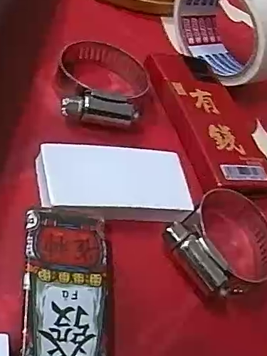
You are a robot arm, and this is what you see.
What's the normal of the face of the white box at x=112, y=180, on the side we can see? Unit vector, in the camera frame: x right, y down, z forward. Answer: x=0.37, y=-0.54, z=-0.76
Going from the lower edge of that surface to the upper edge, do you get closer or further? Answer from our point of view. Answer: Further
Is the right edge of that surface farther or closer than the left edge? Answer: Farther
